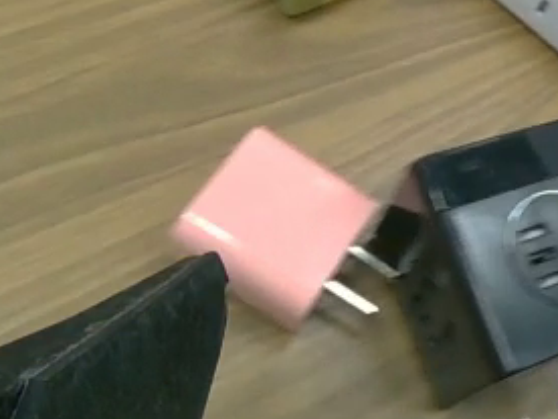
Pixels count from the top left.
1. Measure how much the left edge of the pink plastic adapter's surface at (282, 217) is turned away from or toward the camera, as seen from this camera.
5° toward
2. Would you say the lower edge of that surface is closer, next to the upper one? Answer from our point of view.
yes
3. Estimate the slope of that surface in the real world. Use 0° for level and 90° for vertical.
1°
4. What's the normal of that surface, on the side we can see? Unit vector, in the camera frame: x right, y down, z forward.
x=0.08, y=-0.37, z=-0.93
